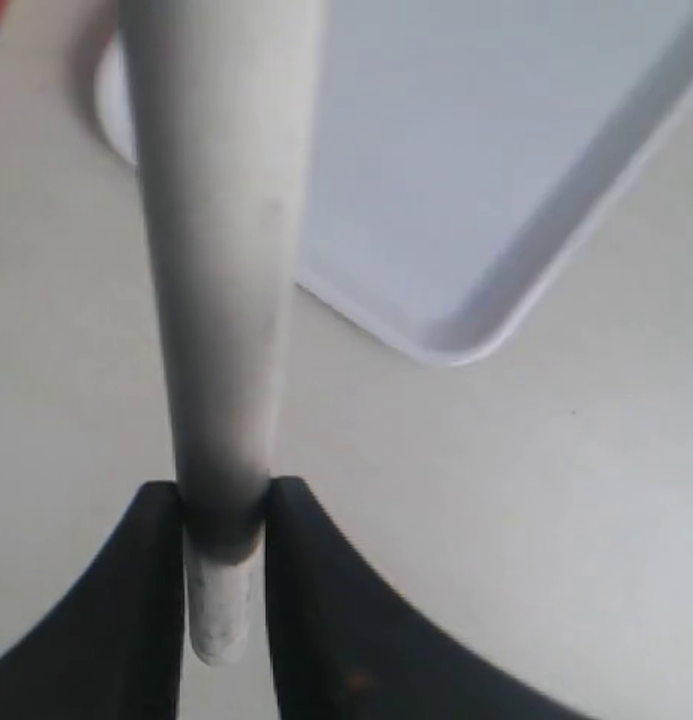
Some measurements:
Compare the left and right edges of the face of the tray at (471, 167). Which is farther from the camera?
the right edge
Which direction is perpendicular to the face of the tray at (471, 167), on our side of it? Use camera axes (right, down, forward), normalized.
(0.25, 0.18, -0.95)
